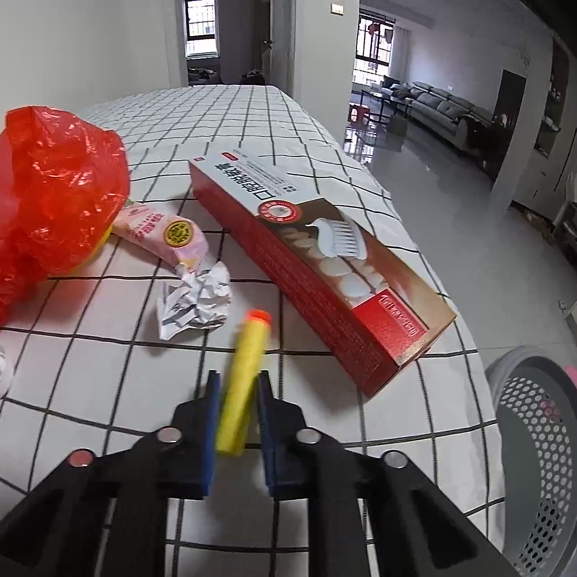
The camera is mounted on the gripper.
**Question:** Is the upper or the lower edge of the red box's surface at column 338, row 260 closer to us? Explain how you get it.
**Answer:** Normal (right, down, forward): (0.12, -0.66, -0.74)
Result: lower

